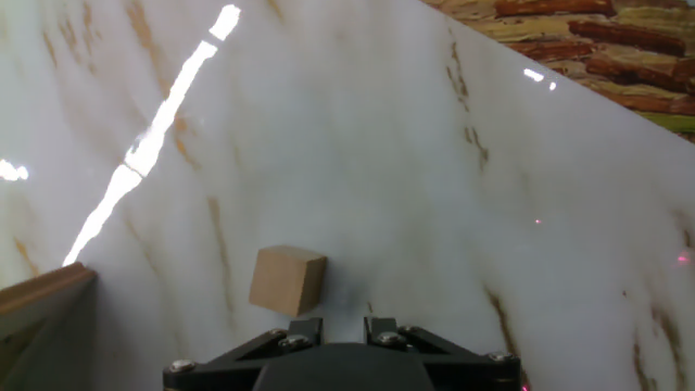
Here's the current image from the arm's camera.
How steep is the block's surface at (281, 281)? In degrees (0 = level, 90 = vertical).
3 degrees
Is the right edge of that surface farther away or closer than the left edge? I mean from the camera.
Closer
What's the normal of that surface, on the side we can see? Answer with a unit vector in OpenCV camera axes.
x=-0.33, y=-0.04, z=-0.94
